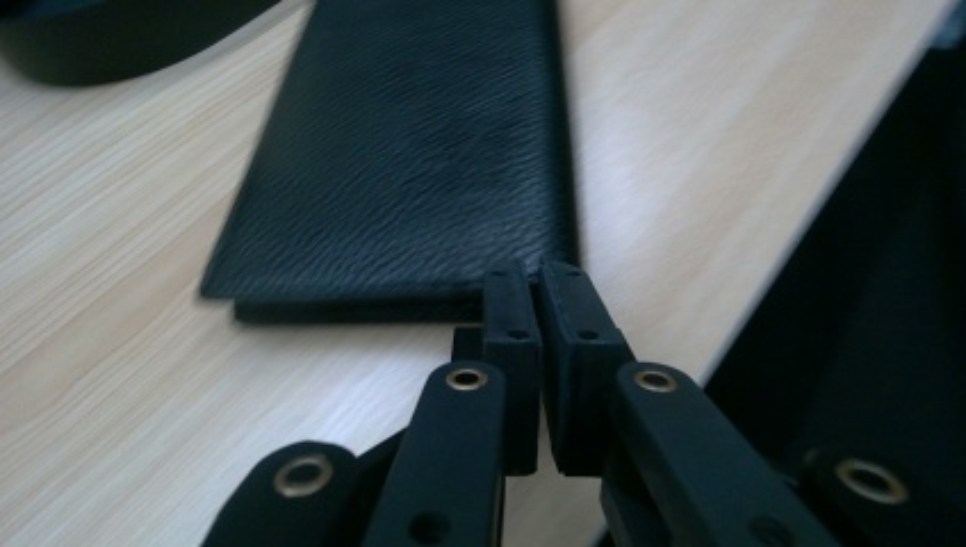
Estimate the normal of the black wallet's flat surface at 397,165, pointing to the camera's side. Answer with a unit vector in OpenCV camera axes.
x=-0.14, y=-0.50, z=-0.86

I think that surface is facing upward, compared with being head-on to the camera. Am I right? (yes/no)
yes

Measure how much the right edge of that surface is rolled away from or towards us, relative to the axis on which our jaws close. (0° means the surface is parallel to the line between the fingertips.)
towards by 8 degrees

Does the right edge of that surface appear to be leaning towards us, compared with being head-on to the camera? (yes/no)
yes

